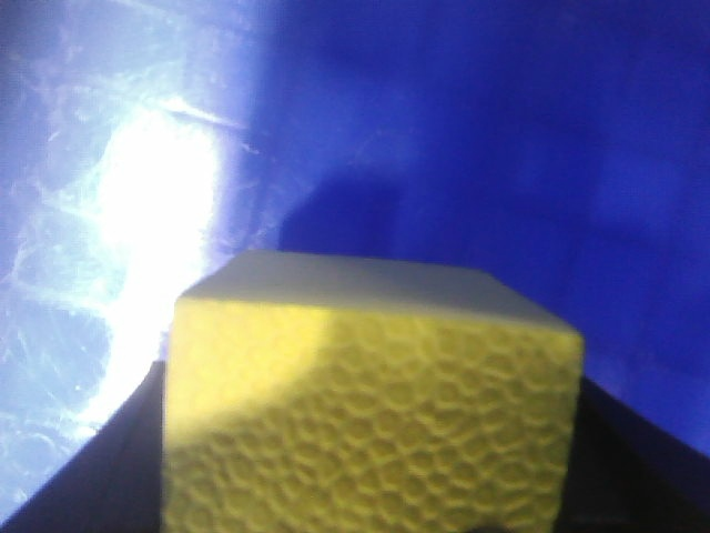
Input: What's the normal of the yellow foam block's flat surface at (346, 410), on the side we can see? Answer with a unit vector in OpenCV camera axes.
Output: (0.06, 0.04, -1.00)
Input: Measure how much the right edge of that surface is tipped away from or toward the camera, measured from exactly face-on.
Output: 3° away
